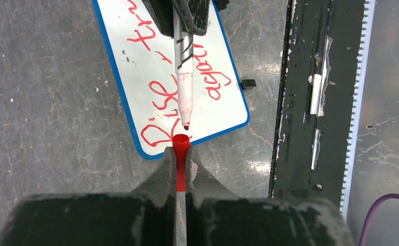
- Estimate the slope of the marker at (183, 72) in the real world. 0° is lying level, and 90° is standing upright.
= 14°
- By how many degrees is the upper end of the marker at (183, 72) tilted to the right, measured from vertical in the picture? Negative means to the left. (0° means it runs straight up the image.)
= -2
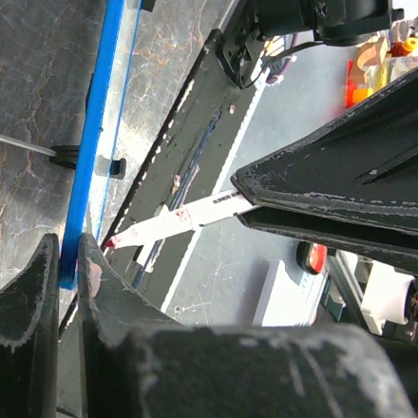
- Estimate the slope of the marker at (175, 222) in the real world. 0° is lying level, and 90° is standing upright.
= 40°
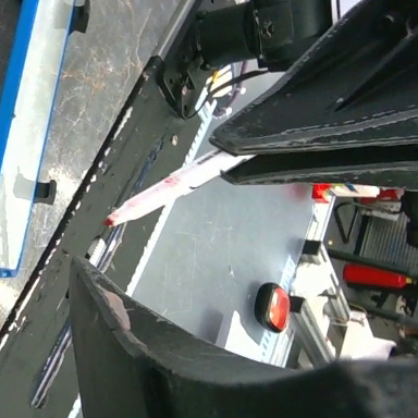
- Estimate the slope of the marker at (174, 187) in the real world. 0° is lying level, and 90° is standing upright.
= 36°
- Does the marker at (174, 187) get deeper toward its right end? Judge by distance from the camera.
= yep
